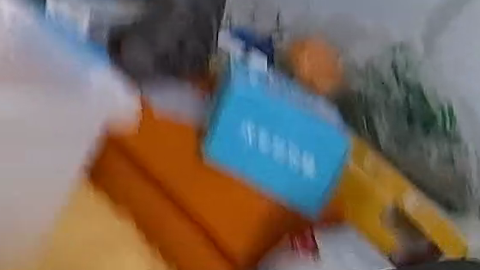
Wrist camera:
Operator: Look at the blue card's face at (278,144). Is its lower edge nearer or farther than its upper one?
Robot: farther
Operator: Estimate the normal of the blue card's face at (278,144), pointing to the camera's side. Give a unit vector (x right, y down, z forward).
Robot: (0.00, 0.22, -0.97)
